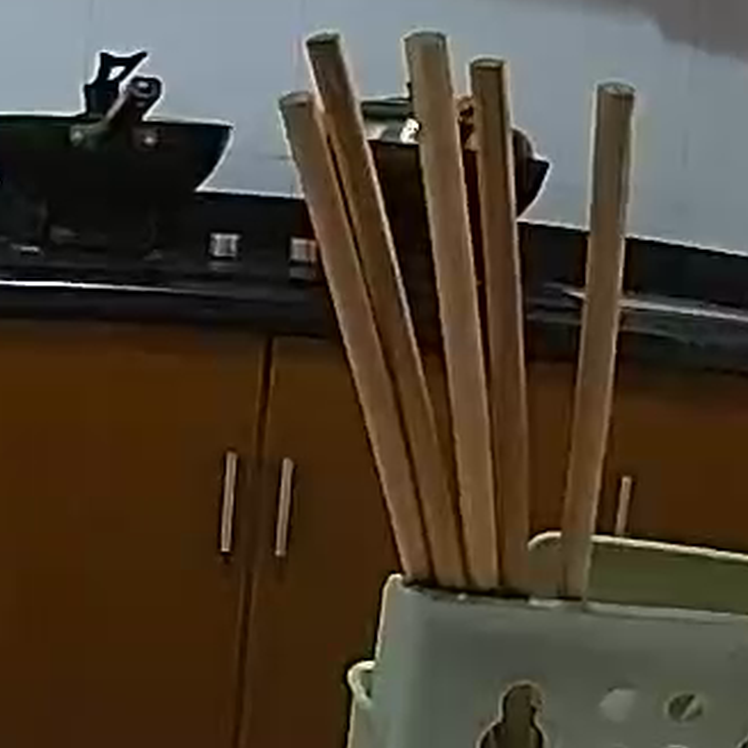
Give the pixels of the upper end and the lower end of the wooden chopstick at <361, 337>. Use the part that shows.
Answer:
<292, 93> and <423, 584>
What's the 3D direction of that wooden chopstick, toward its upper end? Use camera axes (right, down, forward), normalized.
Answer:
x=-0.22, y=-0.87, z=-0.44
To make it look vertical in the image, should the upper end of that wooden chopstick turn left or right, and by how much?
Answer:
Turn it right by 15°
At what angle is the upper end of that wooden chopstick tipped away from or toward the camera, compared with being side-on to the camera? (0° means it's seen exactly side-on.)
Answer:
Toward the camera by 25°
